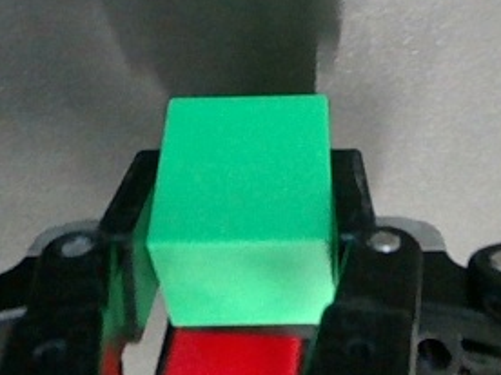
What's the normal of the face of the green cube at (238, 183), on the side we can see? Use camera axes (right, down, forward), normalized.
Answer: x=-0.09, y=-0.54, z=-0.84
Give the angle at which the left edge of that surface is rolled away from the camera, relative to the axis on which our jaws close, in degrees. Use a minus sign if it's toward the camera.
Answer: 2
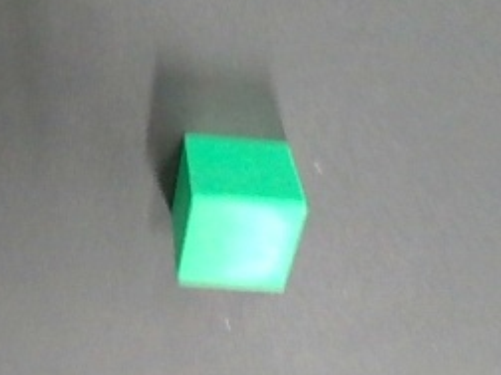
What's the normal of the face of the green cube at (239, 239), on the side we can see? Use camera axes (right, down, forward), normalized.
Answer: x=0.13, y=0.54, z=-0.83
